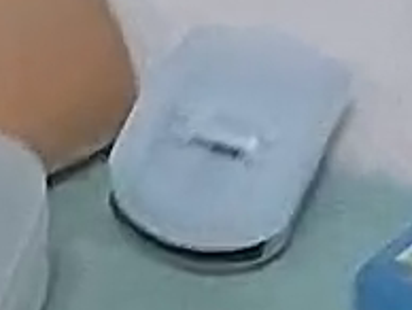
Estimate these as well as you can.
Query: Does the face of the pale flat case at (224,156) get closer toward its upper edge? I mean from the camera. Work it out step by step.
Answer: Normal (right, down, forward): [0.02, -0.59, -0.81]
Result: No
